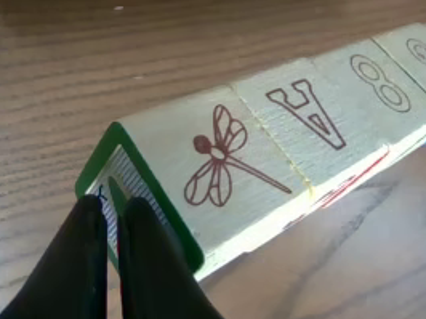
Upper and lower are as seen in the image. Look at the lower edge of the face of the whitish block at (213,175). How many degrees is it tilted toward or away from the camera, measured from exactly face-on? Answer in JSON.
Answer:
{"direction": "toward", "degrees": 30}
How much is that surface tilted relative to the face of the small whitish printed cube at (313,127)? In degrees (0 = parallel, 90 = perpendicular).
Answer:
1 degree.
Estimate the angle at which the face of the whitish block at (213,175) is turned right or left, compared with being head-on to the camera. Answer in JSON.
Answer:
{"direction": "right", "degrees": 29}
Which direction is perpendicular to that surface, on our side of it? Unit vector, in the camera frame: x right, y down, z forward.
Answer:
(0.43, -0.47, -0.77)
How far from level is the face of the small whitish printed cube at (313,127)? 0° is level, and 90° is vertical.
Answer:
46 degrees.
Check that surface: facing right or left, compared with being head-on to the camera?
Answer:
Right.
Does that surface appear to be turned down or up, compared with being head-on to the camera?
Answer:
Up.
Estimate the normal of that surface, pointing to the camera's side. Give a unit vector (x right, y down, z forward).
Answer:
(0.45, -0.47, -0.76)
